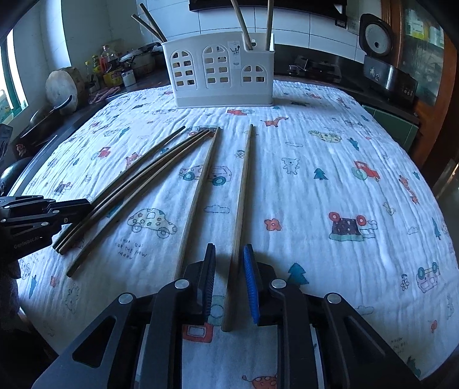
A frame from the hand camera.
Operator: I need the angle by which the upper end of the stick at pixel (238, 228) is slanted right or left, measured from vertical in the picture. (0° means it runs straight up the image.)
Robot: right by 7°
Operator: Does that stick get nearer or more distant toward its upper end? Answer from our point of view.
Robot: more distant
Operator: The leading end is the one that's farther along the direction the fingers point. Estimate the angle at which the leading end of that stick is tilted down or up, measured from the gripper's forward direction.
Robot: up by 37°
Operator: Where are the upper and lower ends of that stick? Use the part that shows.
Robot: (249, 124) and (225, 331)
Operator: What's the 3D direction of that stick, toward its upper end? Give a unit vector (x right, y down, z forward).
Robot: [0.13, -0.75, 0.65]
